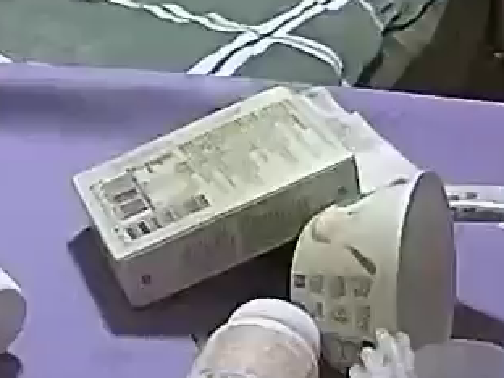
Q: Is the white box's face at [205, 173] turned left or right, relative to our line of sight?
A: Left.
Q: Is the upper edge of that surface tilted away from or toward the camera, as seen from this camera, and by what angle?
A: 52 degrees away.
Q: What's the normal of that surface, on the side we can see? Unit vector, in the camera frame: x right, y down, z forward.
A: x=-0.16, y=-0.76, z=-0.63
